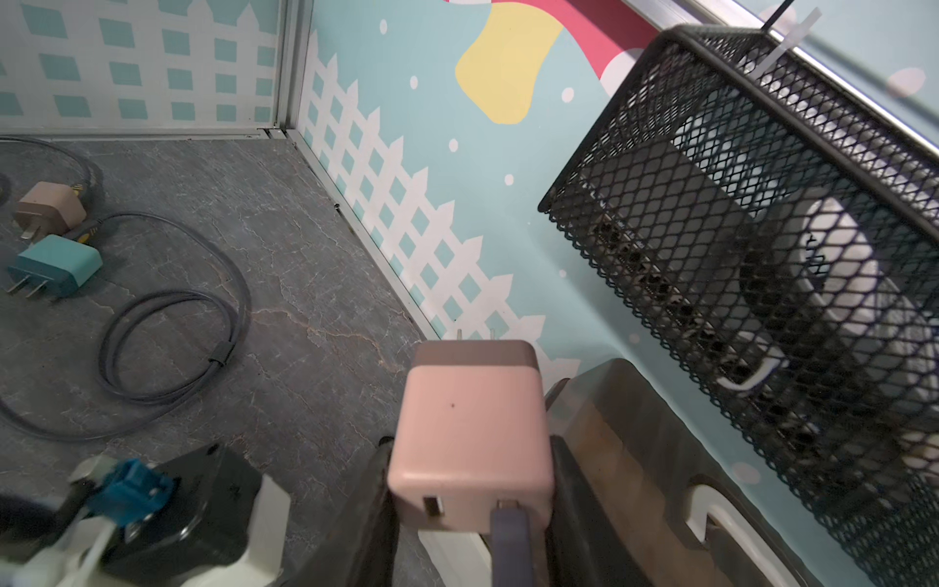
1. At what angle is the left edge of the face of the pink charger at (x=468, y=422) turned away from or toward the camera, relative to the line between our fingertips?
Away by 4°.
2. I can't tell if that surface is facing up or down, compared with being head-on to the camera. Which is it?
Up.
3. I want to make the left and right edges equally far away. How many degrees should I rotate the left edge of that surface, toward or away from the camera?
Turn it toward the camera by 4°.
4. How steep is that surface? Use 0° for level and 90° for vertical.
33°.
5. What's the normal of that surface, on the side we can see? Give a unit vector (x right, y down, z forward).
x=-0.06, y=-0.76, z=-0.65
